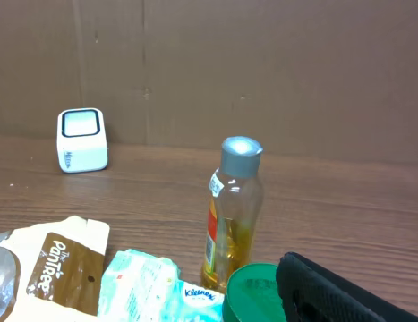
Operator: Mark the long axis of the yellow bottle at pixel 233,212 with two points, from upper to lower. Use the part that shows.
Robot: 244,137 and 220,292
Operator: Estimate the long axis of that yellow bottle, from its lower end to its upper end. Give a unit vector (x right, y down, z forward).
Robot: [0.10, -0.92, -0.38]
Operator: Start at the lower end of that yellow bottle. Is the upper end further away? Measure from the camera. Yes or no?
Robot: no
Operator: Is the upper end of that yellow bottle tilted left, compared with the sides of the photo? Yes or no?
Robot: no
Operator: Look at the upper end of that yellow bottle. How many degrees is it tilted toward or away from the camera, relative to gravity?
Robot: 4 degrees away from the camera
